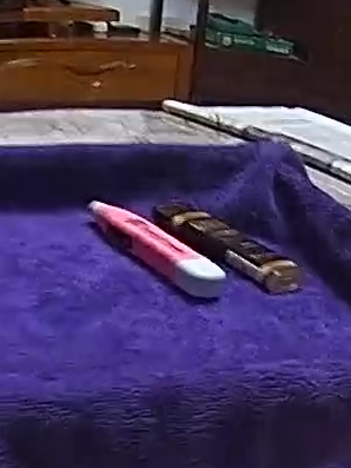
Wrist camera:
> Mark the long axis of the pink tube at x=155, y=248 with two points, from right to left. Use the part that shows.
x=221, y=294 and x=88, y=205
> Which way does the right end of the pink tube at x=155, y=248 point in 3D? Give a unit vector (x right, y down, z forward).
x=0.58, y=0.38, z=-0.73
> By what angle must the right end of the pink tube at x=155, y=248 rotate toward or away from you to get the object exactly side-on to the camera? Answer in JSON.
{"turn": "away", "degrees": 48}
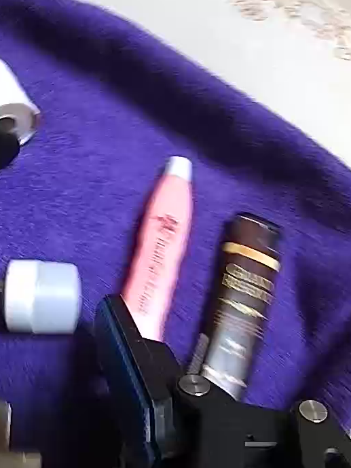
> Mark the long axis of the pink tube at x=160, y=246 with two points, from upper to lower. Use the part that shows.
x=181, y=157 and x=135, y=334
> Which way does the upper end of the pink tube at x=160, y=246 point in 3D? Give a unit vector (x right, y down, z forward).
x=0.20, y=-0.85, z=0.50
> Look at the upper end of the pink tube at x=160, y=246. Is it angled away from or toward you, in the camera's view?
away
